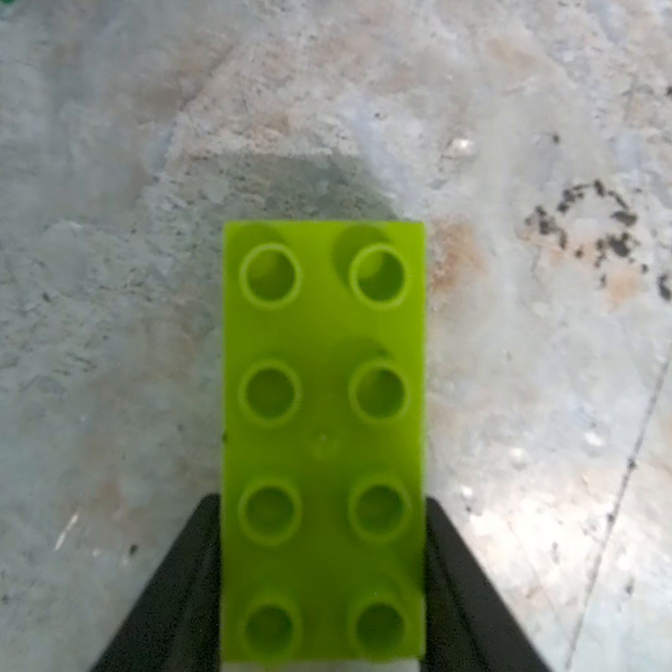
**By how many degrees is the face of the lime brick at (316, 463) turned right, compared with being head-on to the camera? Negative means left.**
1

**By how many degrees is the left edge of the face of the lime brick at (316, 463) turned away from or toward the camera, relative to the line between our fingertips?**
Toward by 1 deg.

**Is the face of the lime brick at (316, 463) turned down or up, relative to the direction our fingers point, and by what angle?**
Up by 27 deg.

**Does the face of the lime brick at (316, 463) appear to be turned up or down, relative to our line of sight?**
Down.

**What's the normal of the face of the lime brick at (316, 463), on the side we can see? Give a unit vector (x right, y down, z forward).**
(0.06, 0.20, -0.98)

